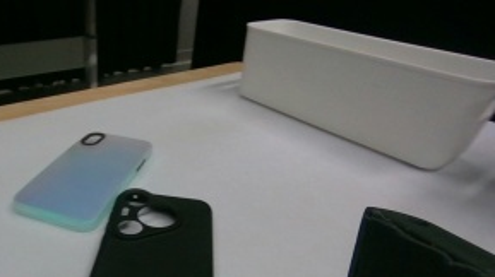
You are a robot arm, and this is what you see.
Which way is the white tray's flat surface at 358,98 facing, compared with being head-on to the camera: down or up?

down

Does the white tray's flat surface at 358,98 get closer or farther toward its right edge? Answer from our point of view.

closer

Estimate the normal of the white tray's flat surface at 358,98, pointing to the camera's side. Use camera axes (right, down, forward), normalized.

[-0.62, 0.26, -0.74]

